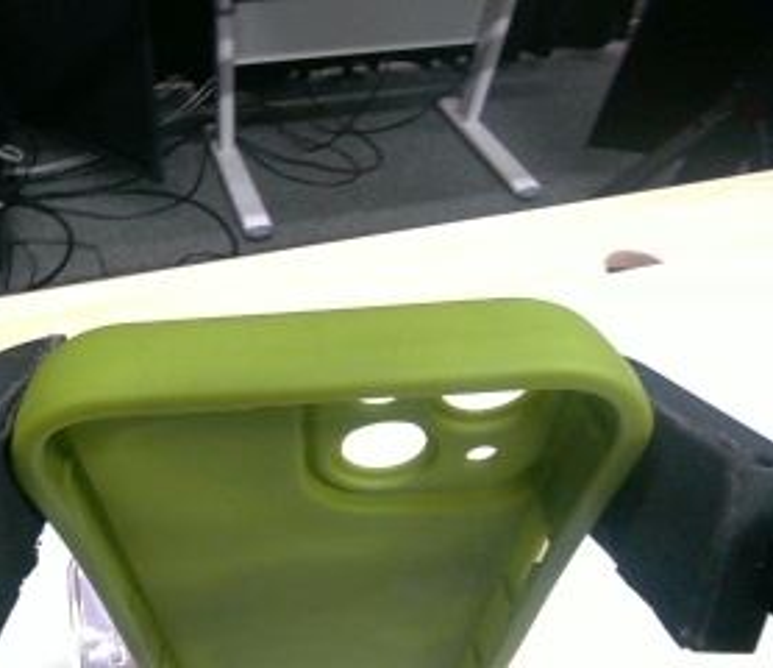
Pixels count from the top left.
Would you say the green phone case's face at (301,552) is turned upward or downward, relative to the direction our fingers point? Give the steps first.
Normal (right, down, forward): x=0.17, y=0.63, z=-0.76
Fingers: x=-0.21, y=-0.30, z=0.93
Result: Down
